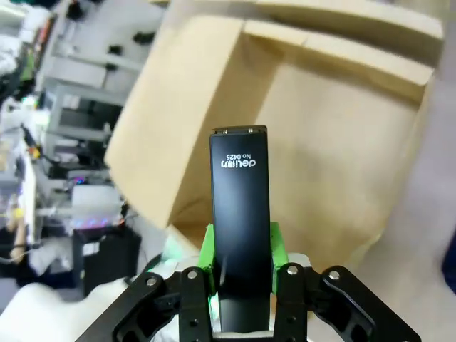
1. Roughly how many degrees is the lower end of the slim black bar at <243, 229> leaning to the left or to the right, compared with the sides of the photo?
1° right.
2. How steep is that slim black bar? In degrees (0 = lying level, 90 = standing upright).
2°.
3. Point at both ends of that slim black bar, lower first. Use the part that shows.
<244, 332> and <239, 126>
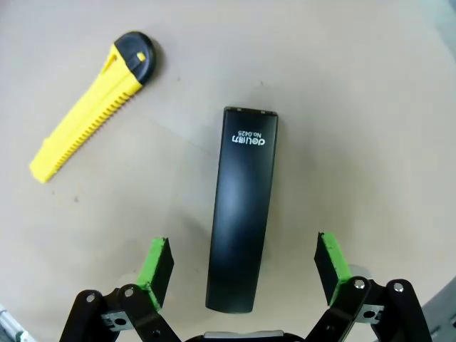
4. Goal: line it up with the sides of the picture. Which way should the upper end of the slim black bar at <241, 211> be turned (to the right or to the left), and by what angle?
Turn it 7° left.
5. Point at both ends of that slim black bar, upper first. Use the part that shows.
<252, 109> and <228, 312>
